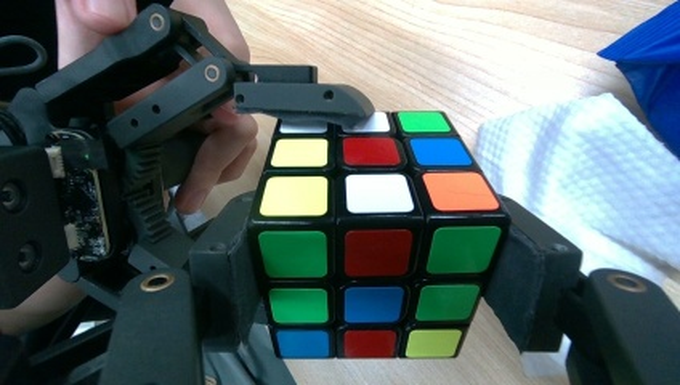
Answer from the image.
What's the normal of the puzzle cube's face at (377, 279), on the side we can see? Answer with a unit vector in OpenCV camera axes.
(0.05, 0.55, -0.84)
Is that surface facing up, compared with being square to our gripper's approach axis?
nope
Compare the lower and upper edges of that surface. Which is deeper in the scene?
lower
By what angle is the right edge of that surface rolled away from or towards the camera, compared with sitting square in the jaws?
2 degrees away
